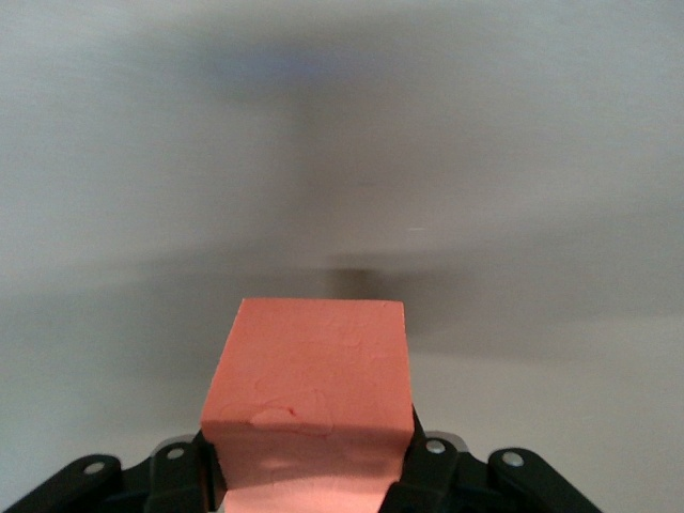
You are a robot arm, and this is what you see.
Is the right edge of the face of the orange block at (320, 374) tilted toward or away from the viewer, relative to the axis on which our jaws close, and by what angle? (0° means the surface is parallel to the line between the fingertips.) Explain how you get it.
Normal (right, down, forward): x=0.02, y=-0.79, z=-0.62
Line between the fingertips: x=1.00, y=-0.01, z=0.00
Result: away by 2 deg
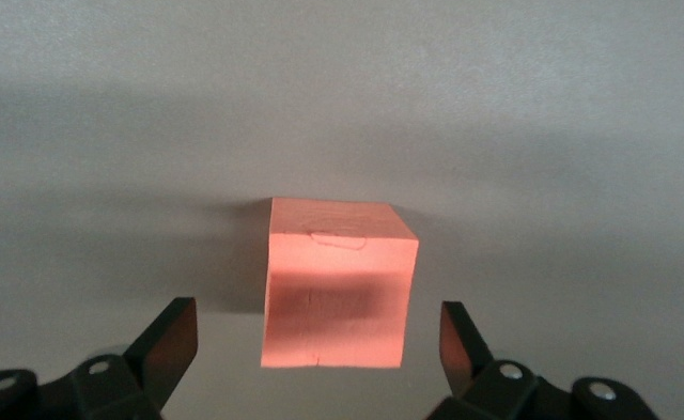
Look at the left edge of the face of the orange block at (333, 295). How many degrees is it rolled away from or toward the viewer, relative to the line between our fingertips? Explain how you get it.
Normal (right, down, forward): x=0.10, y=0.26, z=-0.96
Line between the fingertips: x=1.00, y=-0.02, z=-0.01
Result: toward by 6 deg
